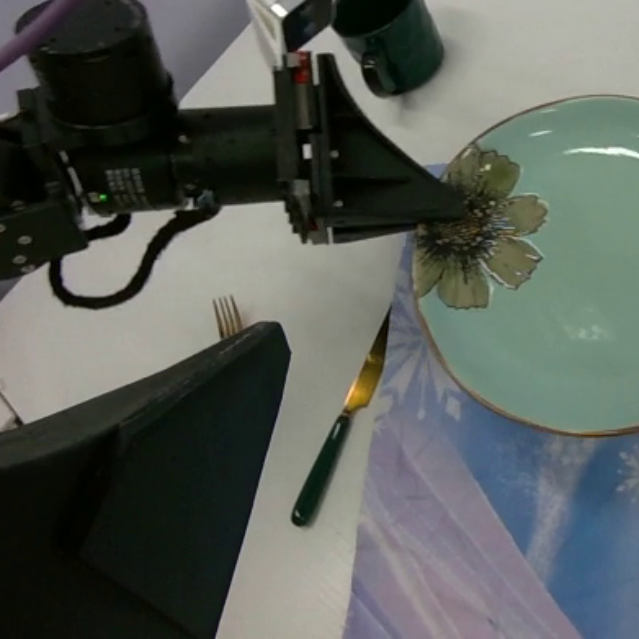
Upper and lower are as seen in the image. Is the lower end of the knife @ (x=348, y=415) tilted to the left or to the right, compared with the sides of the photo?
to the left
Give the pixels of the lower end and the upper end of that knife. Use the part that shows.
(x=296, y=525) and (x=395, y=314)
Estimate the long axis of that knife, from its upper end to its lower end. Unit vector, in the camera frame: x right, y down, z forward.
[-0.44, 0.88, -0.18]
